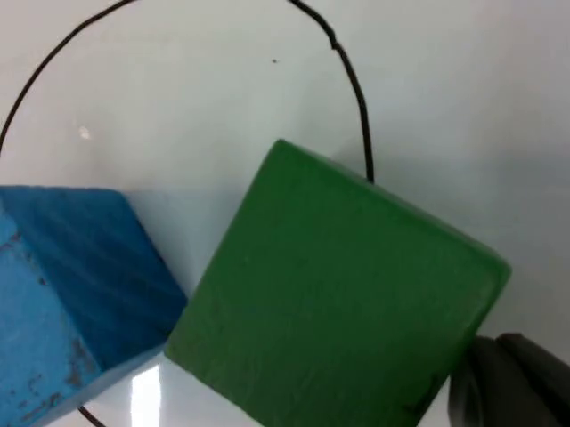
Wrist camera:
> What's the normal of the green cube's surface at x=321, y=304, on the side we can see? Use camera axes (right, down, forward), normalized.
x=-0.22, y=-0.10, z=-0.97
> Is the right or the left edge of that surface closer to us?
the right edge
